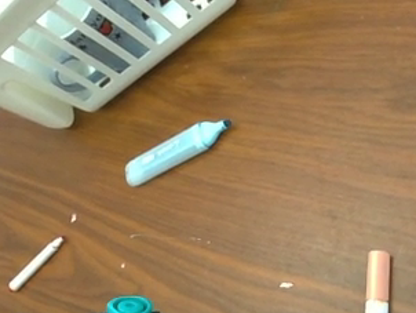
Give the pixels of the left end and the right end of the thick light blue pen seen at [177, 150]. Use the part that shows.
[125, 177] and [230, 121]
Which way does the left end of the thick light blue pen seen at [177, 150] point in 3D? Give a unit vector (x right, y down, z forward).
x=-0.83, y=0.41, z=0.38
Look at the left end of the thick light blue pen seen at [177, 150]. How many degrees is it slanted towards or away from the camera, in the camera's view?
25° away
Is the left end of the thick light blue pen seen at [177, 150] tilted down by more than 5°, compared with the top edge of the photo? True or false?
True
